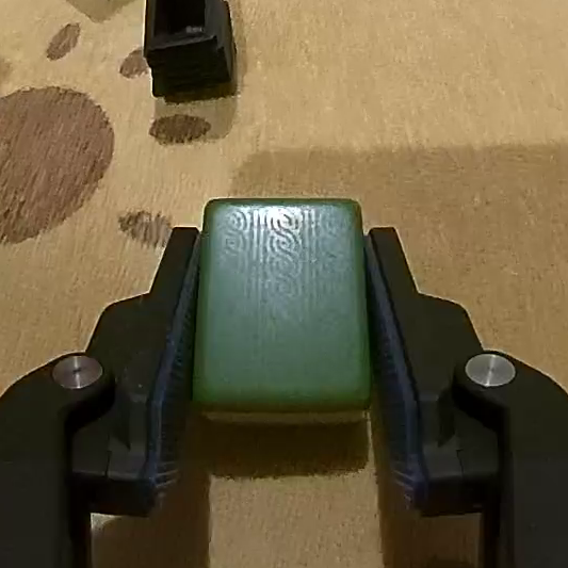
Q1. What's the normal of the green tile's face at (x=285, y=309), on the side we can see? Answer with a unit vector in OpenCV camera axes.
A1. [-0.07, -0.39, -0.92]

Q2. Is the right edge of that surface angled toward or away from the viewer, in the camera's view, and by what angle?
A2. 4° toward the viewer.

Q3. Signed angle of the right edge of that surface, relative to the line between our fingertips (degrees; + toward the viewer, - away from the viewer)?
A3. 4

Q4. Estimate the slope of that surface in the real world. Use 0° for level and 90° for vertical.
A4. 2°.

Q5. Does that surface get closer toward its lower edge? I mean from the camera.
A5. Yes.

